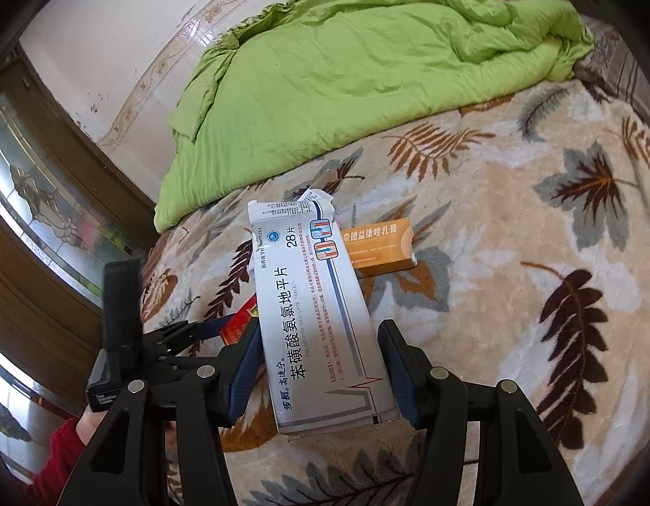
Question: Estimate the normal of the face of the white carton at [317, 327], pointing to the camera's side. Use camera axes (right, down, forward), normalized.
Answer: [0.03, -0.61, -0.79]

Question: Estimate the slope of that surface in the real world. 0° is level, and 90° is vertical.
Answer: 31°

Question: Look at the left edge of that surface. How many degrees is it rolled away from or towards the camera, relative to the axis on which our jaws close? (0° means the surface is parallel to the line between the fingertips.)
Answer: towards the camera by 1°

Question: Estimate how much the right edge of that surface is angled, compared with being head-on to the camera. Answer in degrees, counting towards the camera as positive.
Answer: -1

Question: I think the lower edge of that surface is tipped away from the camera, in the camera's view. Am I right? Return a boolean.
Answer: false

